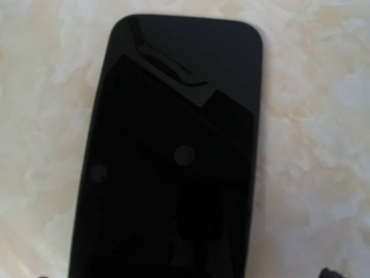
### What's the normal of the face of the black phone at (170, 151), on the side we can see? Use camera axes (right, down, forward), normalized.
x=-0.06, y=-0.21, z=-0.98

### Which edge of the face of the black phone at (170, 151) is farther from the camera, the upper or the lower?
upper

